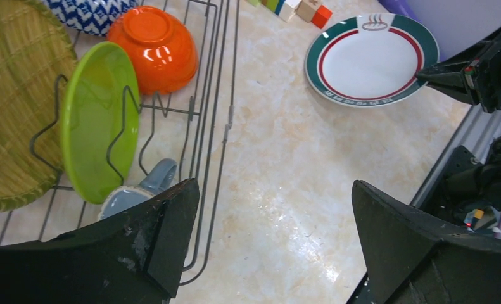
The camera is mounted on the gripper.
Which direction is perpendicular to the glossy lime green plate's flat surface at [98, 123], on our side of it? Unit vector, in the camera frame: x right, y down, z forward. x=1.00, y=0.08, z=0.02
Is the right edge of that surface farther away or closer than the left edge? Farther away.
